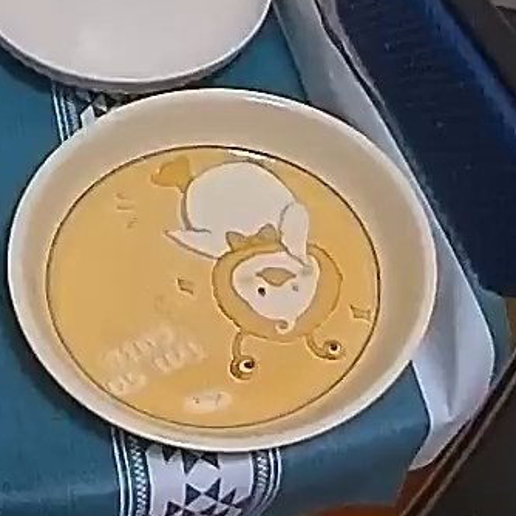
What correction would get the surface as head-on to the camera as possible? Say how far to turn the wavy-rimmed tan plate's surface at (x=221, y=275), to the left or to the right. turn it 16° to the left
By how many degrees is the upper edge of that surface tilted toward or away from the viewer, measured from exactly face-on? 26° away from the viewer
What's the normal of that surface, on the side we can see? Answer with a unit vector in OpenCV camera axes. (0.26, -0.45, -0.85)
